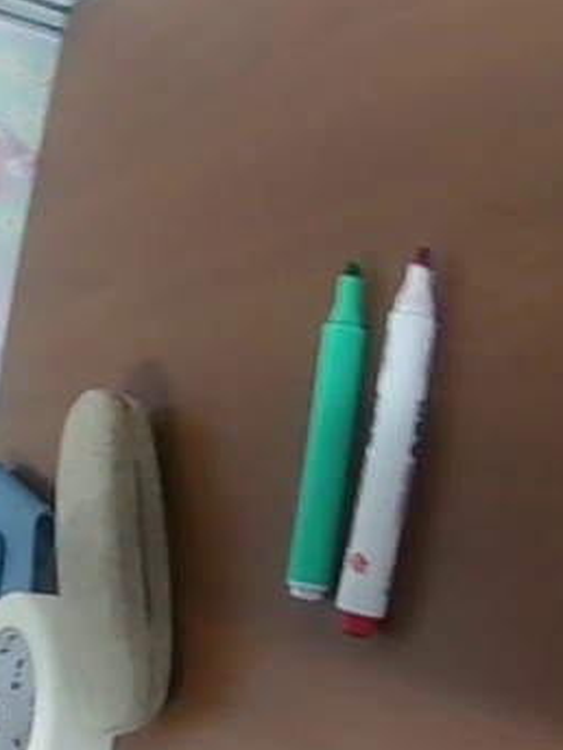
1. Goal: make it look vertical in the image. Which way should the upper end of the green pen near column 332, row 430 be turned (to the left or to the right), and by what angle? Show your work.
Ends: upper column 350, row 262; lower column 310, row 600
Result: turn it 7 degrees left
